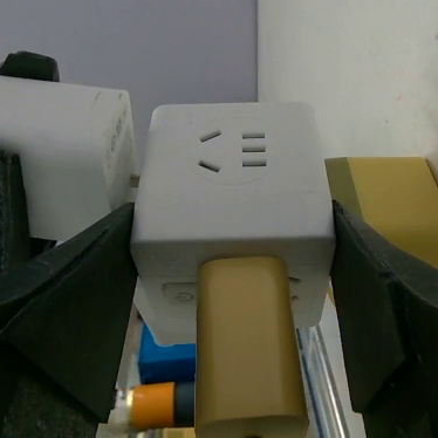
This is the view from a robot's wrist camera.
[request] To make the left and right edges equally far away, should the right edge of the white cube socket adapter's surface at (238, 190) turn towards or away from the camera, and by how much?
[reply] Turn it 1 degree away from the camera
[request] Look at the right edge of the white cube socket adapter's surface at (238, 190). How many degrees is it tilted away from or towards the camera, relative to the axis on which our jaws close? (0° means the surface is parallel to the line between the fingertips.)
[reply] 1 degree away
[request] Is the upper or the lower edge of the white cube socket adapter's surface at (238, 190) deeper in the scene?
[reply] Upper
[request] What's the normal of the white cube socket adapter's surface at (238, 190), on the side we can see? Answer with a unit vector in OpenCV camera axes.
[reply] [-0.05, -0.55, -0.83]
